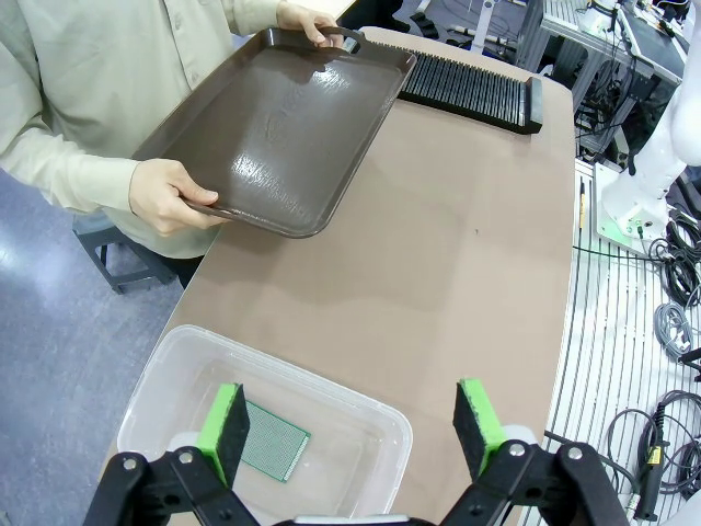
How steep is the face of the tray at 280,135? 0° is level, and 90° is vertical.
2°
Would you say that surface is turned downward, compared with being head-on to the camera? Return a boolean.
False
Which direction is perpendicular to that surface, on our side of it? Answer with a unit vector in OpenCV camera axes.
[-0.01, -0.47, -0.88]
